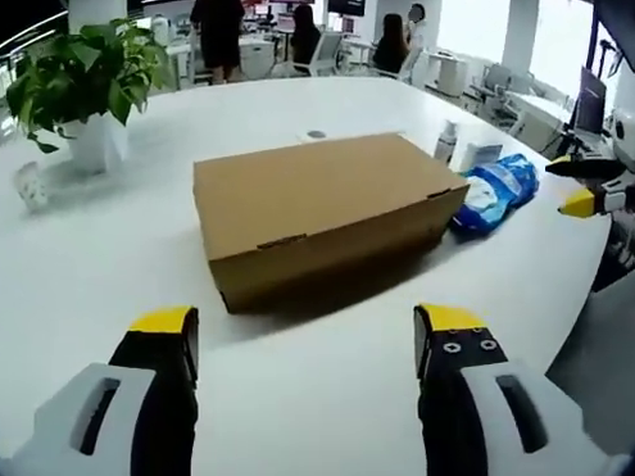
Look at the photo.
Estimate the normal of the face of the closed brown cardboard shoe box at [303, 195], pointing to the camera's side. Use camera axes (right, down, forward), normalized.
[0.07, -0.68, -0.73]

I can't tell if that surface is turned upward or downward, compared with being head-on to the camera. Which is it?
Up.

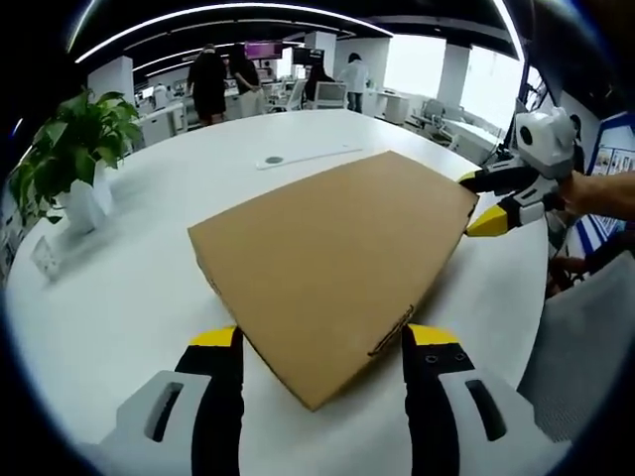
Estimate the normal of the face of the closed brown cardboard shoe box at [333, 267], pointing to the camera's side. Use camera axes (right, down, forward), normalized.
[0.06, -0.69, -0.72]

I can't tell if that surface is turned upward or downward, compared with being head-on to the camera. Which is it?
Up.

